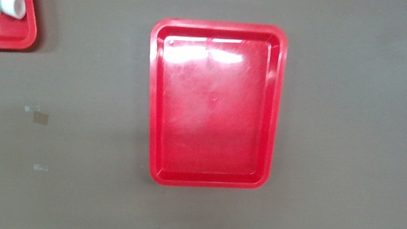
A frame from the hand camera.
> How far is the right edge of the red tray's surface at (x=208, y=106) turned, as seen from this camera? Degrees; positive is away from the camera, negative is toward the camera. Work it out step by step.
Normal (right, down, forward): (0.06, 0.11, -0.99)
Result: 4
